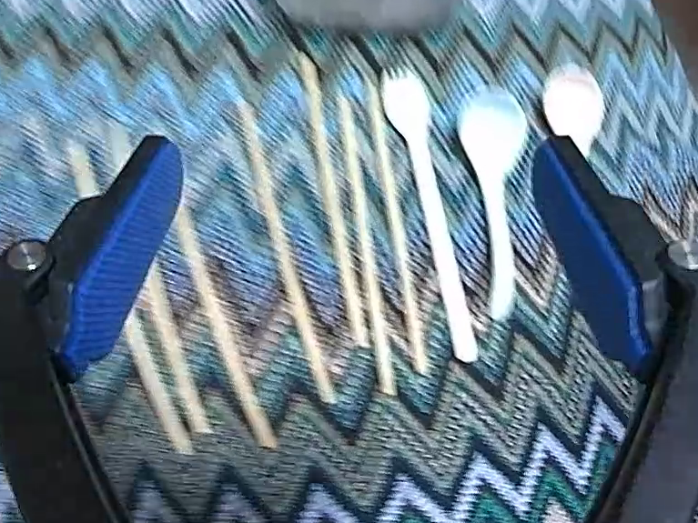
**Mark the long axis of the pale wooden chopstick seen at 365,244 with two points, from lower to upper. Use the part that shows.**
389,395 and 342,90

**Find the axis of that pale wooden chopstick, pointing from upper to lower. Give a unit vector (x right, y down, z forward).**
[0.13, 0.97, -0.21]

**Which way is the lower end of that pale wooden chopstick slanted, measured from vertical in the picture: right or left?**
Right.

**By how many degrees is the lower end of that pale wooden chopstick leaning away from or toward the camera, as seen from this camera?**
15° toward the camera.

